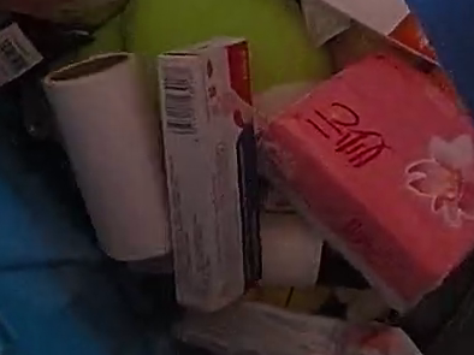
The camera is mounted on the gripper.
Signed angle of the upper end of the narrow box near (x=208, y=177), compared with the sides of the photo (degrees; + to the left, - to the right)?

5

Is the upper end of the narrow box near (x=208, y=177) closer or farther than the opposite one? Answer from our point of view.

Closer.

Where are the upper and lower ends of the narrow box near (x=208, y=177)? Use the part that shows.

(x=195, y=42) and (x=217, y=310)

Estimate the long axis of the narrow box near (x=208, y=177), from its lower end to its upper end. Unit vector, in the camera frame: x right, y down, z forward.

(-0.10, -0.94, -0.32)

